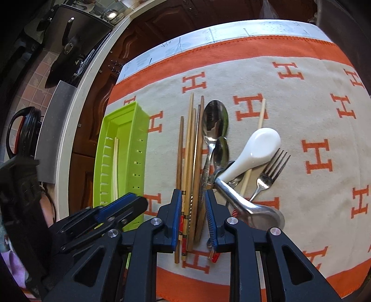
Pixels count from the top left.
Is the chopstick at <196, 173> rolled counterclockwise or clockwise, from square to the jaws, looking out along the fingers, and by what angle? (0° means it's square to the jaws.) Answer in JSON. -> {"direction": "CW", "degrees": 5}
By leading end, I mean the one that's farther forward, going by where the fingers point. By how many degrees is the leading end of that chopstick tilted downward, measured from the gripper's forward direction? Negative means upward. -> -64
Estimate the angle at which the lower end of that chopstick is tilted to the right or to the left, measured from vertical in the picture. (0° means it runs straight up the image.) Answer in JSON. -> {"direction": "left", "degrees": 4}
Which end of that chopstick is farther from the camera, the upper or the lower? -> the upper end
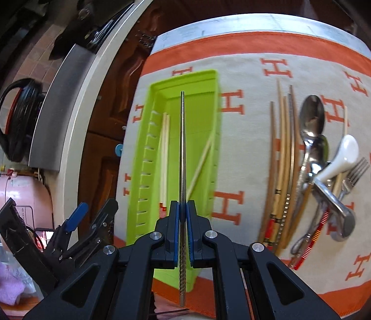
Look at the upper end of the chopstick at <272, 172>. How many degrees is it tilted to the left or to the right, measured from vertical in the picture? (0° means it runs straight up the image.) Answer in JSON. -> {"direction": "right", "degrees": 4}
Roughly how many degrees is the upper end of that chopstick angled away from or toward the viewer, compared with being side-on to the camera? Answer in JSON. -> {"direction": "away", "degrees": 9}
